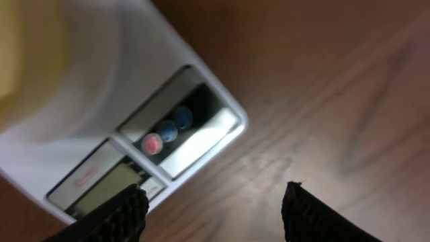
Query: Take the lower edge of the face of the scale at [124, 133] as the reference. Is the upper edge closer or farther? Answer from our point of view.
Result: closer
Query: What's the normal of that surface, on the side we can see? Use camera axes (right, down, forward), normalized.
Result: [0.10, 0.26, -0.96]
